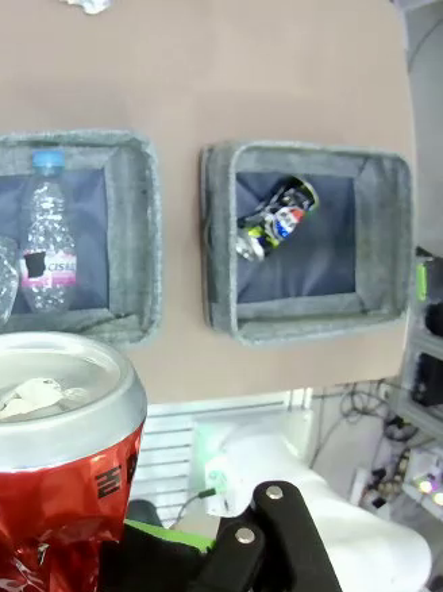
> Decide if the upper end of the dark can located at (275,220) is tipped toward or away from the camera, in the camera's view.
Away
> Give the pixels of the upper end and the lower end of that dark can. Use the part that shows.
(310,184) and (240,255)
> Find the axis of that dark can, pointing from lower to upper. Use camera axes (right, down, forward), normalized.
[0.71, -0.67, 0.23]
